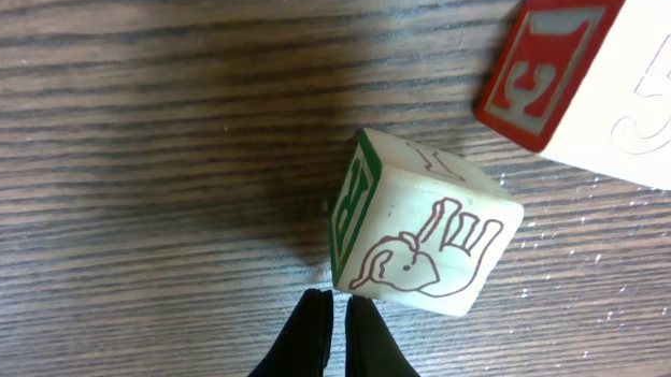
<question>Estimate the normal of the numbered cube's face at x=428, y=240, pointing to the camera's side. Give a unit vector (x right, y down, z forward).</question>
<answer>(0.01, 0.40, -0.92)</answer>
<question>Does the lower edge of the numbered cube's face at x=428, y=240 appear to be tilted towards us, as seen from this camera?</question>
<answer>No</answer>
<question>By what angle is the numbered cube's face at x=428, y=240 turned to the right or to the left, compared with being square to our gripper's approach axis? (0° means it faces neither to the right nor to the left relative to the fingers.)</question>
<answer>0 degrees</answer>
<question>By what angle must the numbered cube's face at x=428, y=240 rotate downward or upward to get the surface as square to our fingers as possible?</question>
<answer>Turn it 3 degrees down</answer>
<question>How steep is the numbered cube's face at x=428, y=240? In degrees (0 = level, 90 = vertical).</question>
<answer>3 degrees</answer>
